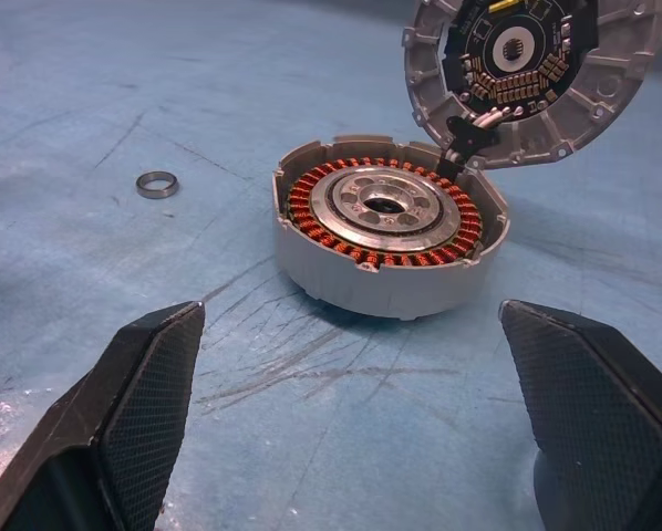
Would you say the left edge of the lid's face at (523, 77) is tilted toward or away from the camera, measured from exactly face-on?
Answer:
away
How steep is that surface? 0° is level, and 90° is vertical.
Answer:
79 deg
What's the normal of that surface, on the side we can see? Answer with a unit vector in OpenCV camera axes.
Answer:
[-0.55, 0.37, -0.75]
